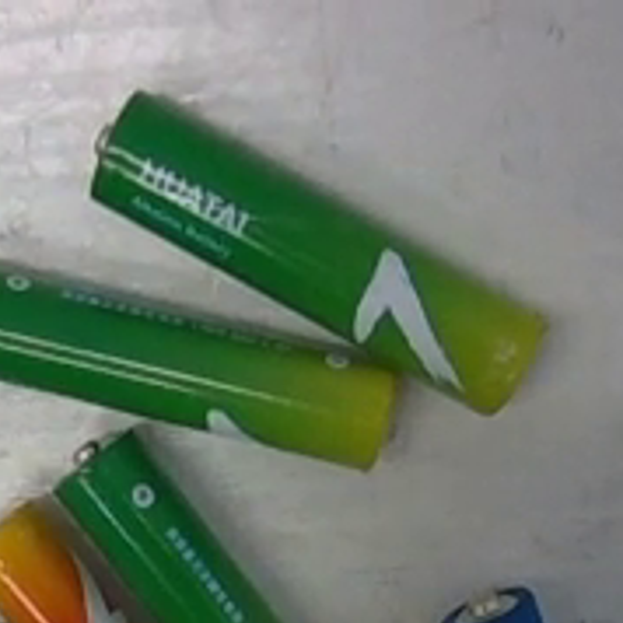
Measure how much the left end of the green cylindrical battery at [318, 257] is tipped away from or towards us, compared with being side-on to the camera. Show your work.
Ends: left [102, 135]; right [524, 374]
Axis, right to left (right, down, forward): (-0.88, -0.47, 0.00)
Result: away by 1 deg
